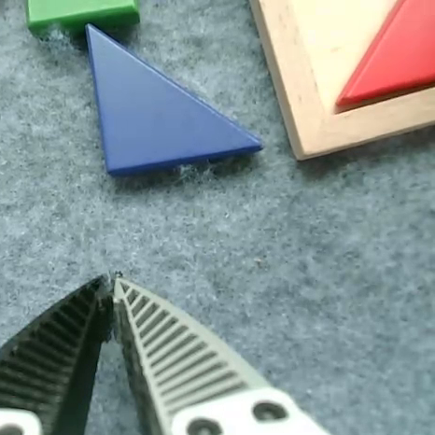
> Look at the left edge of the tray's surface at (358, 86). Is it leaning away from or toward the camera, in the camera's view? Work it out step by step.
Normal (right, down, forward): [0.08, -0.05, -1.00]
Result: Toward.
